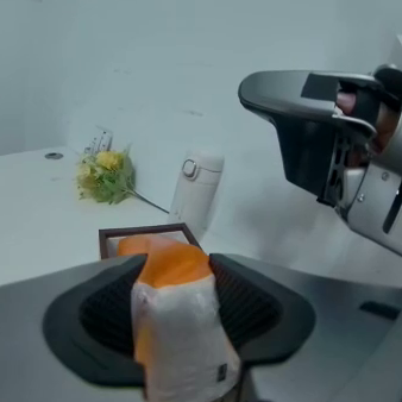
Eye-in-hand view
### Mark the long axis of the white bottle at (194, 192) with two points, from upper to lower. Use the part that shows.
(207, 151) and (182, 234)

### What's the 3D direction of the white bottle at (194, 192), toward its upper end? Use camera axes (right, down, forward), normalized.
[0.26, -0.79, -0.55]

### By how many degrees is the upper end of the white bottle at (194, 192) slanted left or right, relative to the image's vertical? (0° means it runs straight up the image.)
17 degrees right

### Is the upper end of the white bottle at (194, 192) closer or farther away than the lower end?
closer

